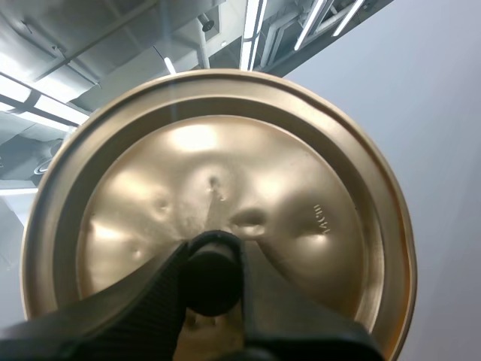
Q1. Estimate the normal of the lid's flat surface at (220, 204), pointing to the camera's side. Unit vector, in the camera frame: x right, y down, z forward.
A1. x=-0.08, y=-0.06, z=-0.99

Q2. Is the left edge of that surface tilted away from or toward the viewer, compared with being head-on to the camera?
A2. away from the viewer

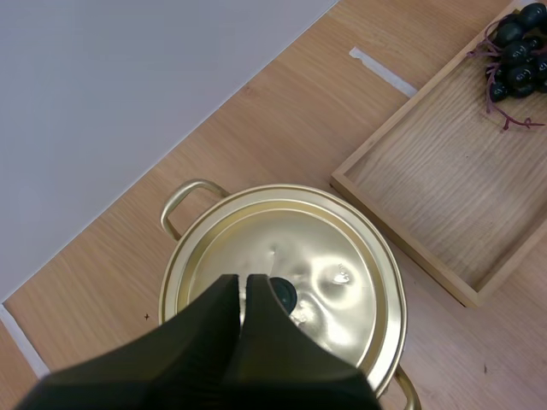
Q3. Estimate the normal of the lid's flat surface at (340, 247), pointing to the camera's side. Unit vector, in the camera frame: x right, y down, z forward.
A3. x=-0.14, y=-0.26, z=-0.95

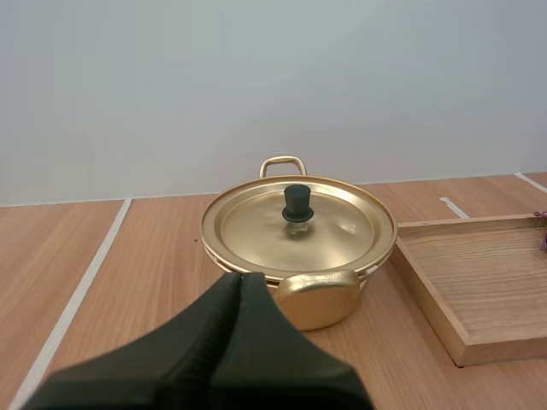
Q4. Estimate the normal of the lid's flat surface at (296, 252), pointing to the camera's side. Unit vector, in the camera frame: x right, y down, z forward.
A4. x=-0.01, y=-0.86, z=-0.51

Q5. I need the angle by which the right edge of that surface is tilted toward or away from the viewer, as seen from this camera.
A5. away from the viewer by 3°

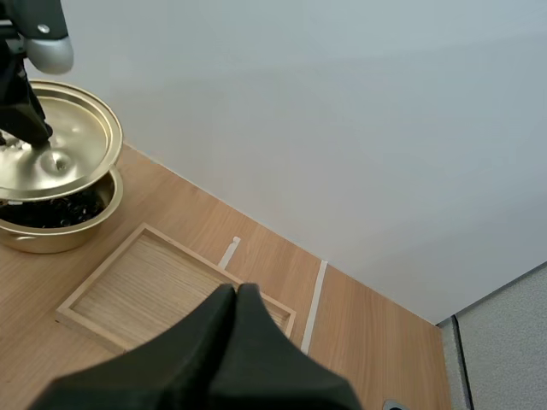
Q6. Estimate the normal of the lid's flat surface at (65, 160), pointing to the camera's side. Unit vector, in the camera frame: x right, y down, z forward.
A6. x=0.34, y=-0.56, z=-0.75

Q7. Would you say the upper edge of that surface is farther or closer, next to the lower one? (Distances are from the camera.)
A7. farther

